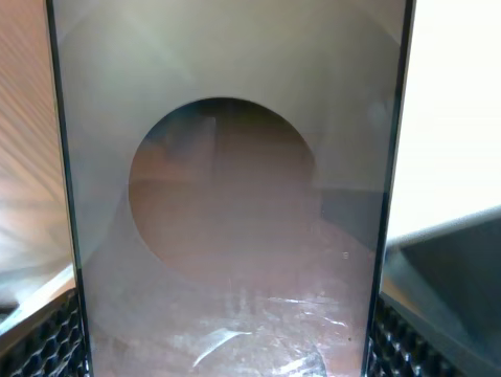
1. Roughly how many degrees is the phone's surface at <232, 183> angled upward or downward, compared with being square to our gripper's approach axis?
Up by 15°
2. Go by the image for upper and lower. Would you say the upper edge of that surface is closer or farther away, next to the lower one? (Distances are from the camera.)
Closer
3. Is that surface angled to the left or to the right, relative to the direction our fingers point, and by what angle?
Left by 1°
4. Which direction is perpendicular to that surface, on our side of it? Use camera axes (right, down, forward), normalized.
x=0.02, y=0.20, z=-0.98
